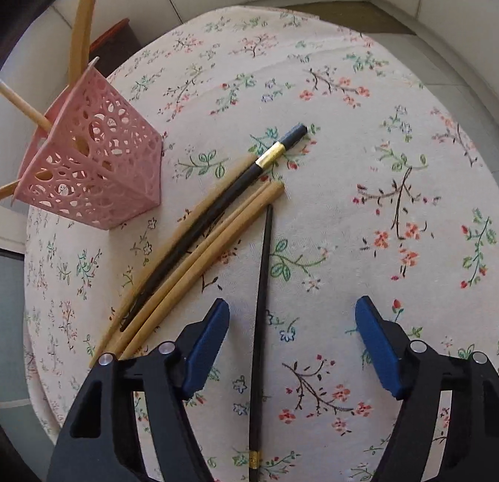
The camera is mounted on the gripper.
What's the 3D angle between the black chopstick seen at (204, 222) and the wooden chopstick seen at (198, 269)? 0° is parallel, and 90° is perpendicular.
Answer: 1 deg.
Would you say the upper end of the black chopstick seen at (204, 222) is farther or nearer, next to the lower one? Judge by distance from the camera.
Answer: Nearer.
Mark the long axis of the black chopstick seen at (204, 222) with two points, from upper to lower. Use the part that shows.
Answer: (305, 126) and (120, 330)
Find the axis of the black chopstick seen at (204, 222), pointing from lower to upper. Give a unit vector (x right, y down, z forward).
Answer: (0.70, -0.71, -0.10)
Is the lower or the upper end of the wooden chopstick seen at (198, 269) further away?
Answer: Lower.
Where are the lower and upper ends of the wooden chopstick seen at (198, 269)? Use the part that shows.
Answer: (123, 359) and (282, 183)
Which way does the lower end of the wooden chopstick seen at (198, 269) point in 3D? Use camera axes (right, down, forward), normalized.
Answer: (-0.70, 0.71, 0.09)
